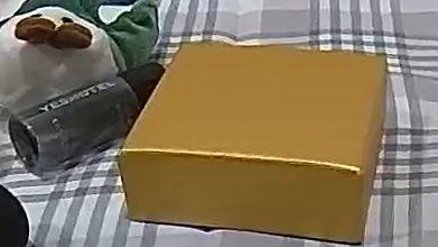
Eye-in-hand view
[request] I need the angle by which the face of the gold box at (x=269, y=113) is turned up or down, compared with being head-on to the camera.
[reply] Up by 56 degrees
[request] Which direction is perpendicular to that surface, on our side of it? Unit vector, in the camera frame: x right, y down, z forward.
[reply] x=-0.08, y=-0.82, z=-0.57
